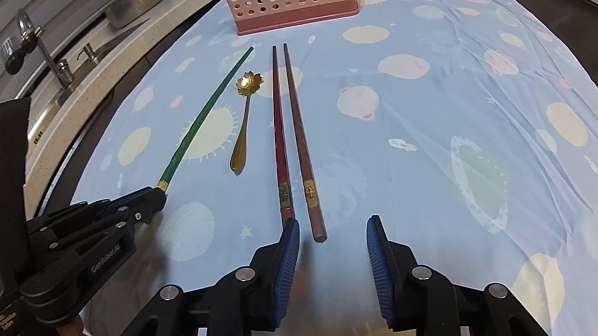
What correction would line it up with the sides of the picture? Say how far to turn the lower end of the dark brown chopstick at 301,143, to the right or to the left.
turn it 10° to the left
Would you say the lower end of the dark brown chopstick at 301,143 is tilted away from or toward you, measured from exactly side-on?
toward me
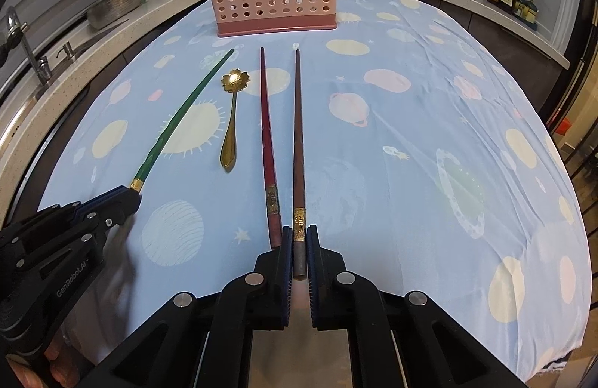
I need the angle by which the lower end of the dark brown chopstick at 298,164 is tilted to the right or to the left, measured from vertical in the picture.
0°
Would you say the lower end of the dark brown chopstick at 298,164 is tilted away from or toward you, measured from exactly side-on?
toward me
